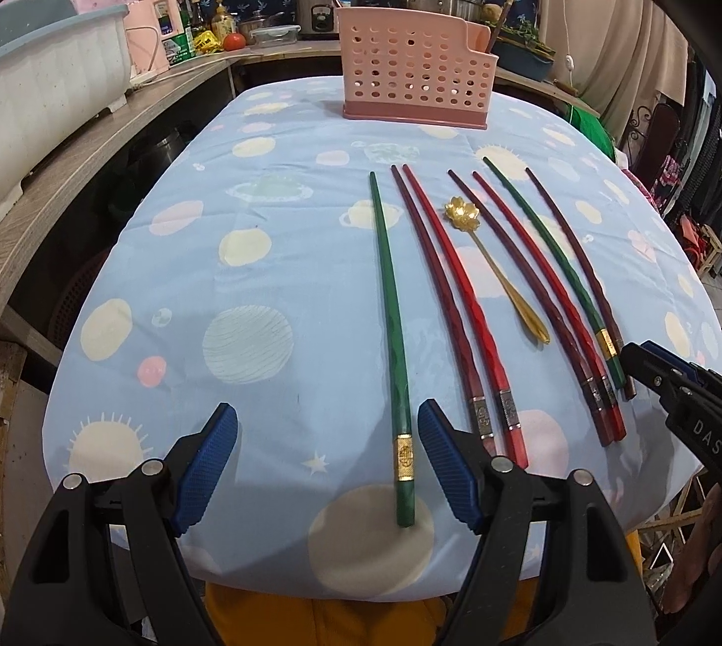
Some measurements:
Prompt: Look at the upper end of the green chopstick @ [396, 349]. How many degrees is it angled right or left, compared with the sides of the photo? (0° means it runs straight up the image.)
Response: 5° left

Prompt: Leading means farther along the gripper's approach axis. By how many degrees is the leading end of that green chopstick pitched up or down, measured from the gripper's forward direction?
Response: 42° up

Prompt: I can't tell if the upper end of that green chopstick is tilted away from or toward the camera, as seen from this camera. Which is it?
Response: away from the camera

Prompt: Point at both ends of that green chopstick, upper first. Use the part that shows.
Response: [371, 172] and [404, 527]

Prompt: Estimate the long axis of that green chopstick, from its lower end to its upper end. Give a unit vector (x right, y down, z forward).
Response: [-0.04, -0.85, 0.53]

